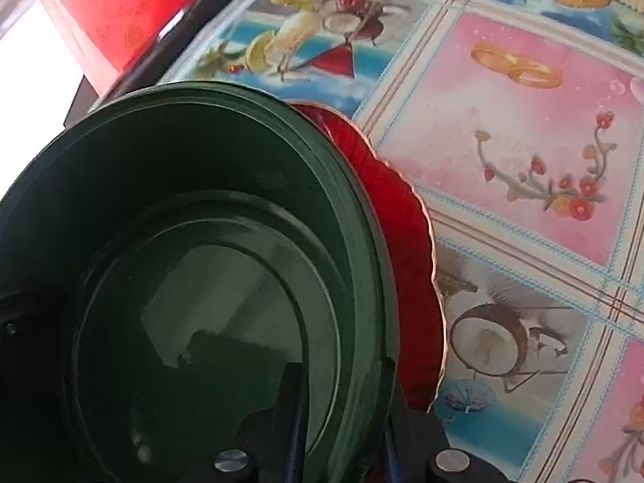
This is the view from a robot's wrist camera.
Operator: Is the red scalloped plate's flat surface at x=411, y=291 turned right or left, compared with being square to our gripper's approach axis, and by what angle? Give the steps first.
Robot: Normal (right, down, forward): x=-0.24, y=-0.38, z=-0.89
Fingers: x=0.03, y=-0.21, z=0.98
Result: 15 degrees left.
